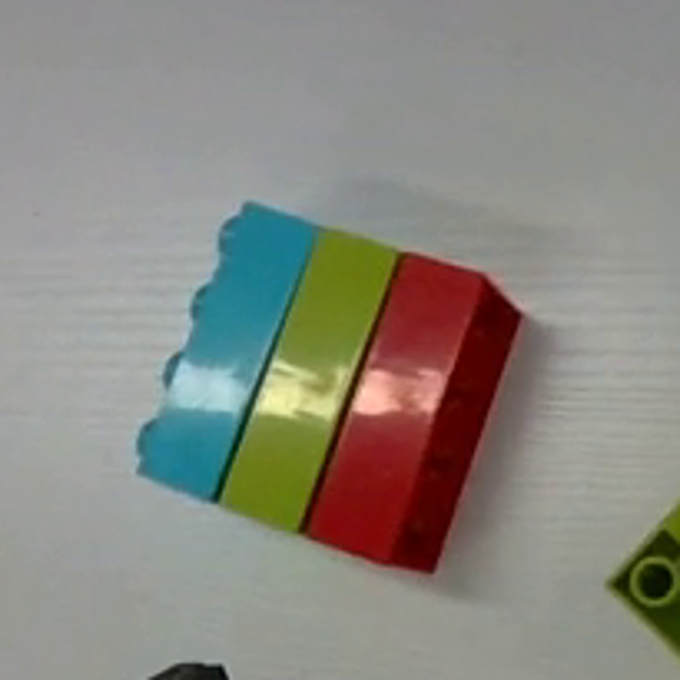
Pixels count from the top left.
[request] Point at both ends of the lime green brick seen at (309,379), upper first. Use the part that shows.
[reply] (359,237) and (259,521)
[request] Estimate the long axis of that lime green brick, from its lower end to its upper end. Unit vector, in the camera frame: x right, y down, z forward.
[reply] x=0.33, y=-0.94, z=0.10
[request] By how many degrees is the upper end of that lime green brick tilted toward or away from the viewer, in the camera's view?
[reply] 4° away
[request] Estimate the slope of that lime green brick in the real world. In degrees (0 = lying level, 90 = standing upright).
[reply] 0°
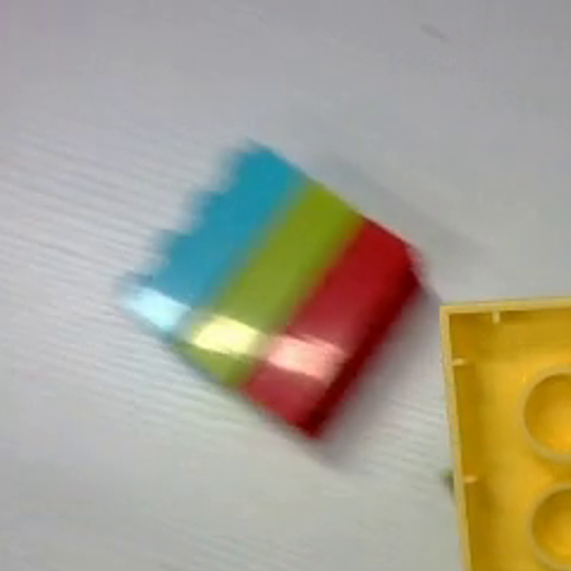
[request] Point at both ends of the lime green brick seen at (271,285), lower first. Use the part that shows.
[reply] (201,370) and (342,199)
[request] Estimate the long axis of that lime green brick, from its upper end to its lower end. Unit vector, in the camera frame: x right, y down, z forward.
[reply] x=-0.63, y=0.76, z=-0.13
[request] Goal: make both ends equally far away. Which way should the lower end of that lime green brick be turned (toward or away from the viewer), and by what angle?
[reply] turn it 7° away from the viewer
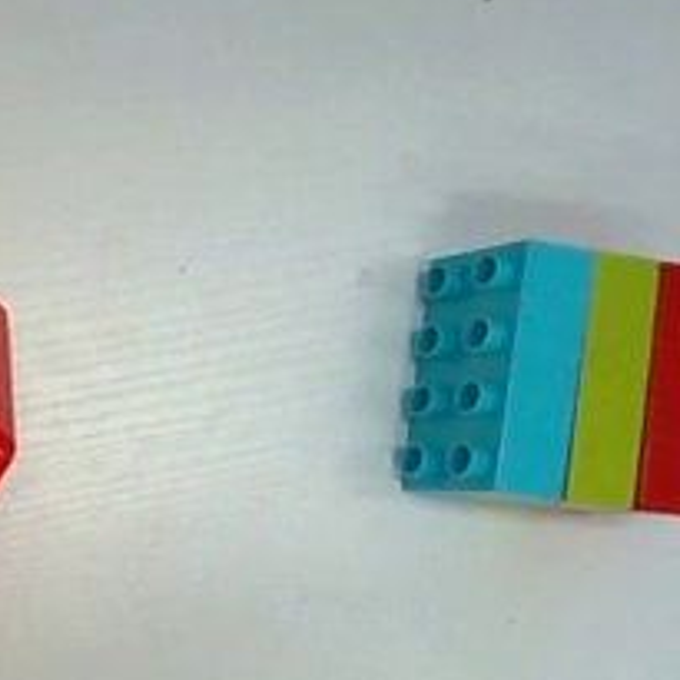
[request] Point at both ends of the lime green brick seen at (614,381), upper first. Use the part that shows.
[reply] (627,252) and (600,507)
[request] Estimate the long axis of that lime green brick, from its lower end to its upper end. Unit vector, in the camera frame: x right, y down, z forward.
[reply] x=0.06, y=-0.99, z=0.15
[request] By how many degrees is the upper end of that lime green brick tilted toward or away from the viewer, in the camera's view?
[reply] 8° away
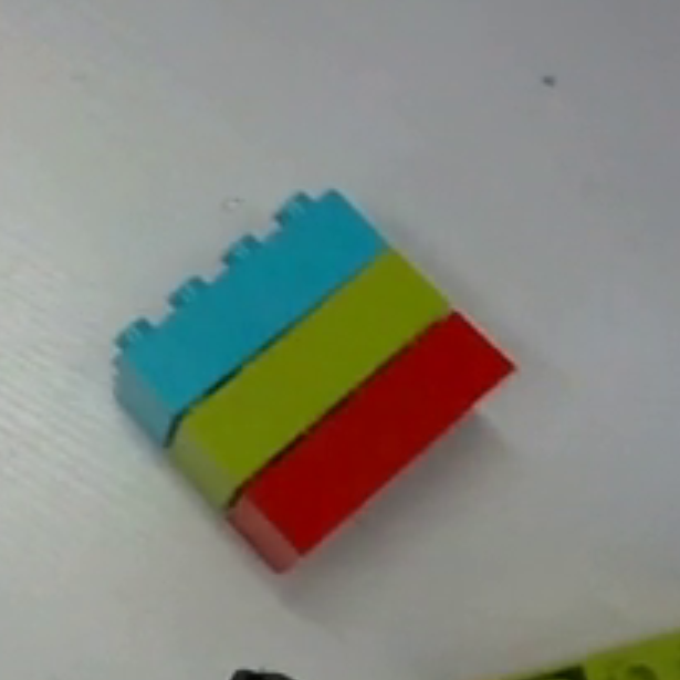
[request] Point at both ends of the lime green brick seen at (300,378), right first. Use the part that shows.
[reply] (424,276) and (184,474)
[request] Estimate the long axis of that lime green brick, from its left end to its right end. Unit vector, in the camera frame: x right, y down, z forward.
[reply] x=0.71, y=-0.61, z=0.35
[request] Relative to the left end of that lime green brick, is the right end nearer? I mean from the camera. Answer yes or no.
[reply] no
